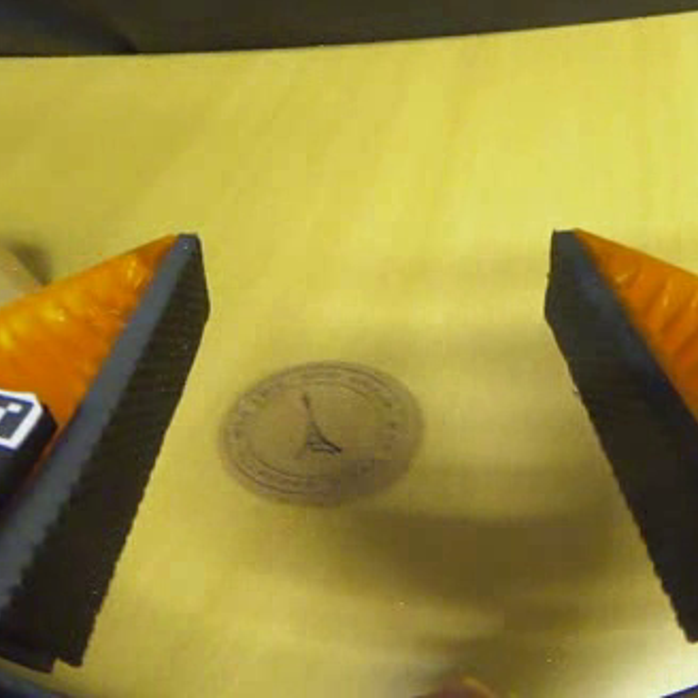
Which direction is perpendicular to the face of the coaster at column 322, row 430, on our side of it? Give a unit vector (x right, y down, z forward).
x=-0.27, y=-0.50, z=-0.83
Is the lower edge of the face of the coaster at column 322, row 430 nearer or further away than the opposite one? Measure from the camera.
nearer
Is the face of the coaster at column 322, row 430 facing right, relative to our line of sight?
no
